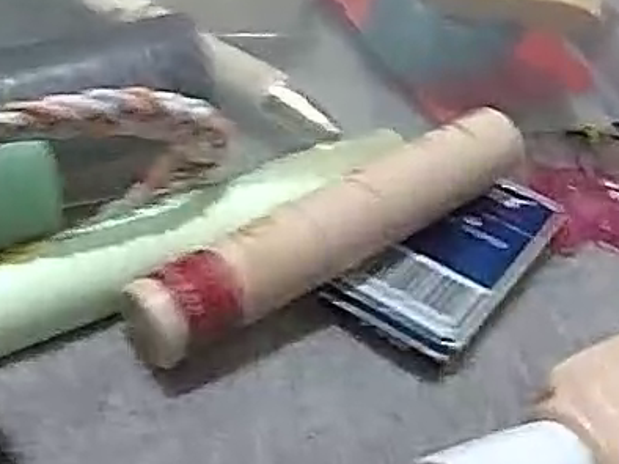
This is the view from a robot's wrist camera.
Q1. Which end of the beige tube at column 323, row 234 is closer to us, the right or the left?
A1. left

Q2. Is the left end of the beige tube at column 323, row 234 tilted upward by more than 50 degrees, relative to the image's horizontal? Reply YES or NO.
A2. NO

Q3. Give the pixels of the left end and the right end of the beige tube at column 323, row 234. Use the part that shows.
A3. column 130, row 340 and column 518, row 129

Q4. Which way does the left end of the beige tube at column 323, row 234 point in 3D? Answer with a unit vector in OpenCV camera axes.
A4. x=-0.77, y=0.41, z=-0.49

